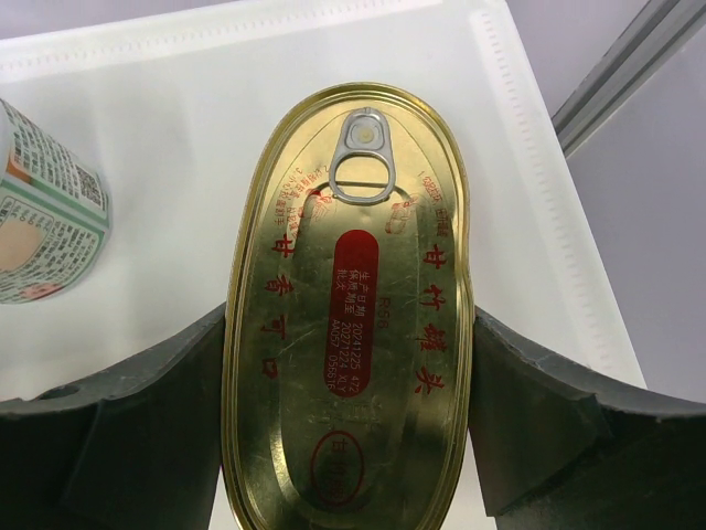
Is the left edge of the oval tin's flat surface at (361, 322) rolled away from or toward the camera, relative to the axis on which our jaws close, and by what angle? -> away from the camera by 1 degree
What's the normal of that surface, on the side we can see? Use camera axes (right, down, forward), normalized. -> x=-0.01, y=-0.22, z=-0.98
